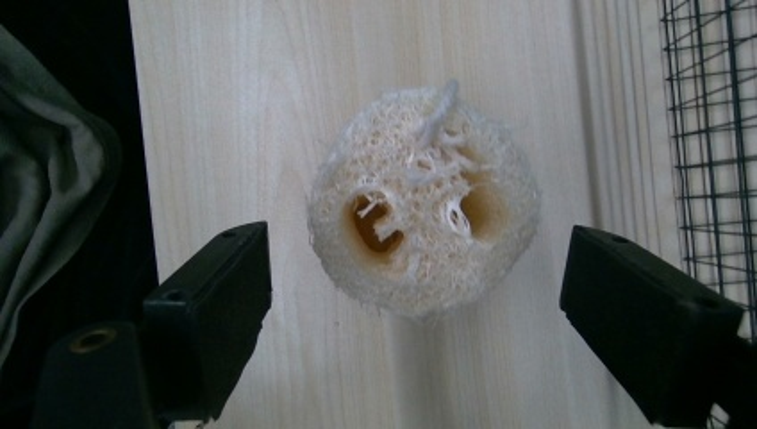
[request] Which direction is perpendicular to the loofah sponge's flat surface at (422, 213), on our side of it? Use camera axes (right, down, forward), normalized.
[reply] (-0.03, 0.18, -0.98)
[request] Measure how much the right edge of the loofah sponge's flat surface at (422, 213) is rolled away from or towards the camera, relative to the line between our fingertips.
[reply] Towards by 2 deg
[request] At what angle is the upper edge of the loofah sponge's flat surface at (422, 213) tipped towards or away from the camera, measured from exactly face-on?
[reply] Towards by 10 deg
